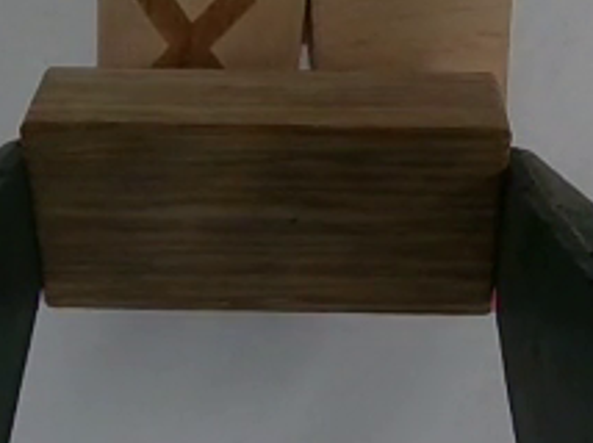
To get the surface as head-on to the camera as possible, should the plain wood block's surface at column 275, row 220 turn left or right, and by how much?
Turn it 3 degrees right
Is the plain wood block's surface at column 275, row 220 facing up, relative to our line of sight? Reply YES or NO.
NO
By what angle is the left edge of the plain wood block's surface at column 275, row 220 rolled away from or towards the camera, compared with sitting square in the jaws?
1 degree away
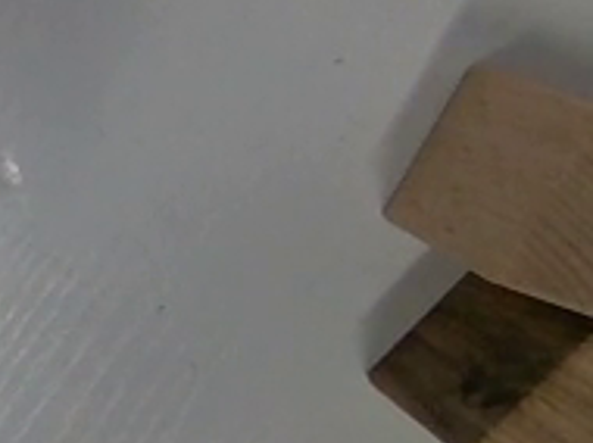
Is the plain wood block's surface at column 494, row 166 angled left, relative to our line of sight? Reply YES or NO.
YES
